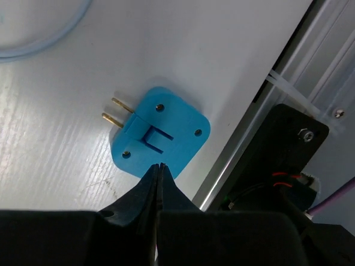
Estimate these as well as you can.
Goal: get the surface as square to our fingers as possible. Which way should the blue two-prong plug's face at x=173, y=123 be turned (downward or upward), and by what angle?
Turn it down by 22°.

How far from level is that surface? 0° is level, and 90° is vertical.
1°.

